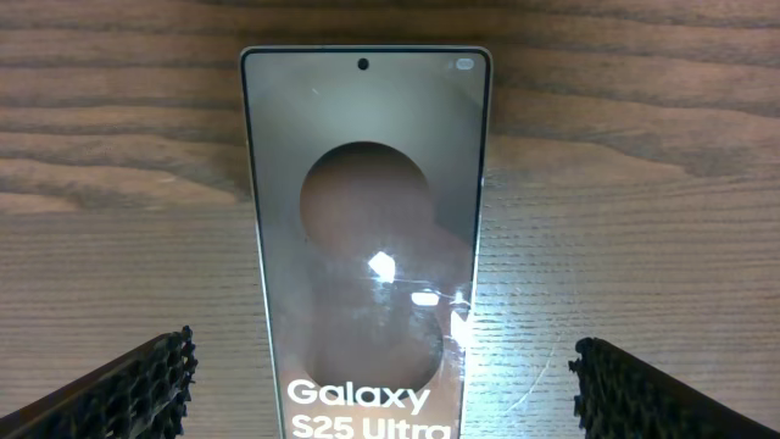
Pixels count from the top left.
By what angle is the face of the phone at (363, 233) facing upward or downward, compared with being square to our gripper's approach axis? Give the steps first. Normal (right, down, forward): (-0.04, 0.32, -0.94)
Fingers: (0.01, -0.44, 0.90)
Result: 7° upward
